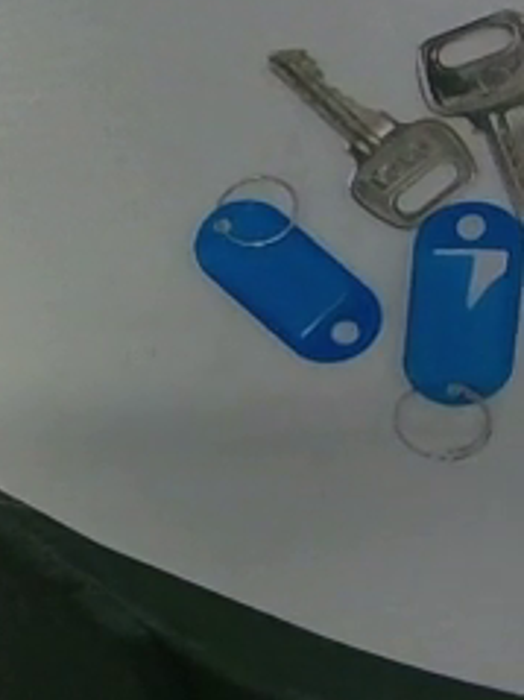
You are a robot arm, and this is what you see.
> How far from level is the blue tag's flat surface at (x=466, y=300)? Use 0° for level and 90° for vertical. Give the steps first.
Normal (right, down, forward): x=0.16, y=0.12, z=-0.98
Up: x=0.19, y=0.14, z=-0.97
Result: 2 deg
